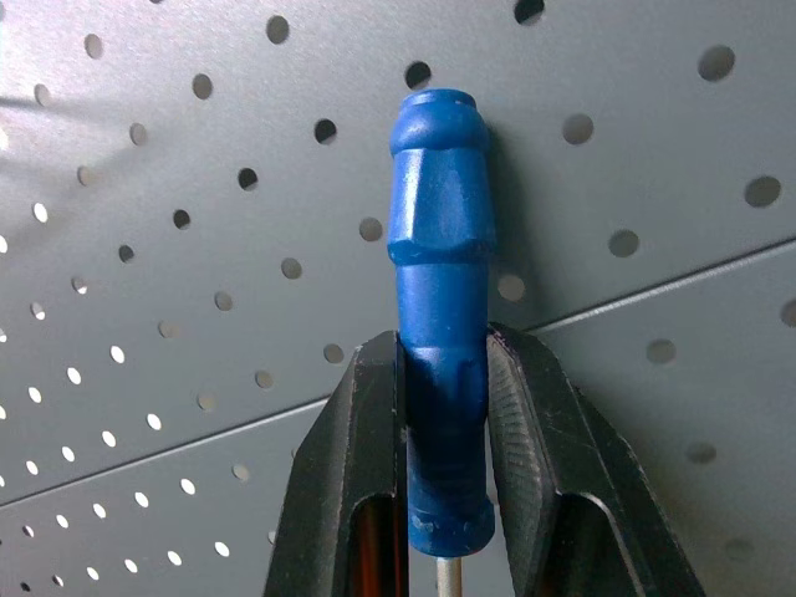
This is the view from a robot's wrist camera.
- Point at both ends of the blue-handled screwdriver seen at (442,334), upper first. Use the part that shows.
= (434,90) and (450,594)
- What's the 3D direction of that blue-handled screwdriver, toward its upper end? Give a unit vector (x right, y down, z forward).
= (-0.04, -1.00, -0.04)
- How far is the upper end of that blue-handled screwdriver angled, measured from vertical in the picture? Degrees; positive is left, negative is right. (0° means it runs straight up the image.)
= 2
